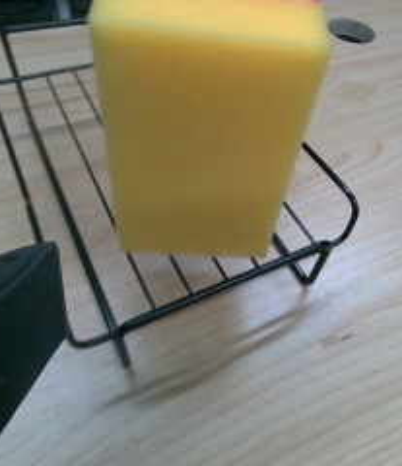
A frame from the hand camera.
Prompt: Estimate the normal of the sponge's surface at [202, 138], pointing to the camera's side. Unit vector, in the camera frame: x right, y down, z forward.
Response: x=0.02, y=0.78, z=-0.62

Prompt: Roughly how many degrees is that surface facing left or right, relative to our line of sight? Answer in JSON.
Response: {"direction": "right", "degrees": 1}

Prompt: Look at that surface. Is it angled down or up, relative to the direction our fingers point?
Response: down

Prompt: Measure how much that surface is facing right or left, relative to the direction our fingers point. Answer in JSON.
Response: {"direction": "right", "degrees": 4}

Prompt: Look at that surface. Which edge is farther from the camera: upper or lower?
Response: the lower edge

